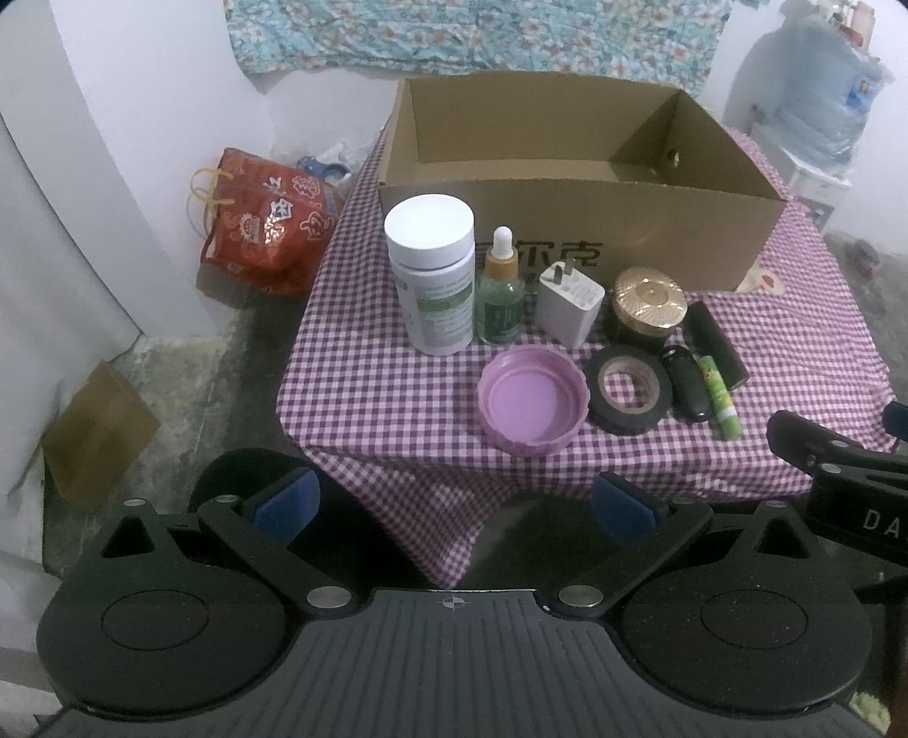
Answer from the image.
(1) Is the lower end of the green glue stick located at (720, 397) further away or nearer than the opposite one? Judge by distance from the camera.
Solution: nearer
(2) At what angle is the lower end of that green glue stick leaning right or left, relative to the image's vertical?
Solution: right by 20 degrees
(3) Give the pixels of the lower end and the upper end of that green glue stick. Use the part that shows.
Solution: (734, 441) and (703, 354)
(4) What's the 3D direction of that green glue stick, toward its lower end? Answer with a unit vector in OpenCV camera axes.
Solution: (0.12, 0.87, -0.47)
